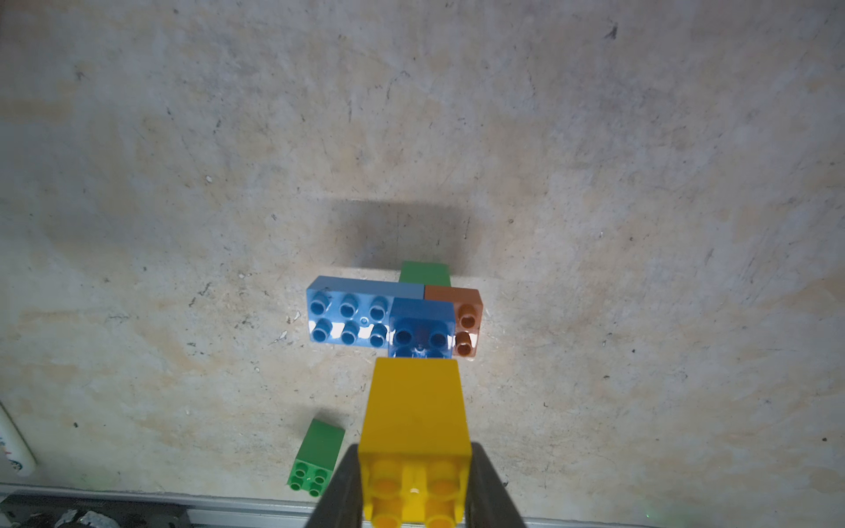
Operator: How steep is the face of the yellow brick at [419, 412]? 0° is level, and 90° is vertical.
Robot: 89°.
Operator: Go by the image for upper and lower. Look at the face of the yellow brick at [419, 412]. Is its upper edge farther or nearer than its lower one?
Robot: Farther.
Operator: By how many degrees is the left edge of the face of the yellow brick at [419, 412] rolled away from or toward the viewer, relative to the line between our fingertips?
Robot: 1° toward.
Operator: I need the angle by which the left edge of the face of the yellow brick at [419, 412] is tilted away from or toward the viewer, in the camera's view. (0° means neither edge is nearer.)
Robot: 2° toward.
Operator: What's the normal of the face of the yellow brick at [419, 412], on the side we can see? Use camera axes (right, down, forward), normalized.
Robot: [0.03, -0.93, -0.36]
